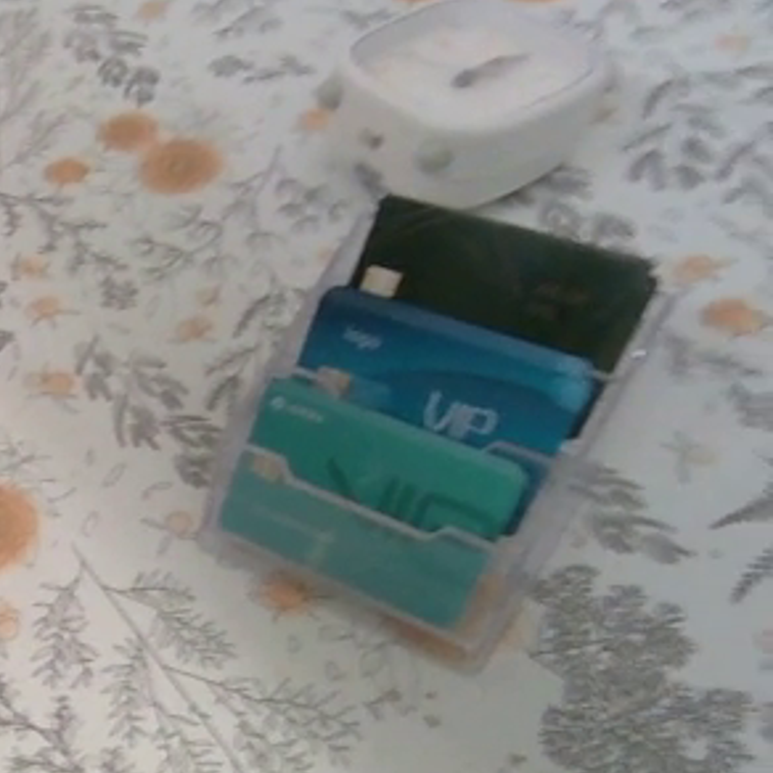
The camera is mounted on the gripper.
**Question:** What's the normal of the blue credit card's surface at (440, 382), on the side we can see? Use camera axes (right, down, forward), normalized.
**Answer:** x=-0.25, y=0.03, z=-0.97

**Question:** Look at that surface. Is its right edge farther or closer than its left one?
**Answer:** closer

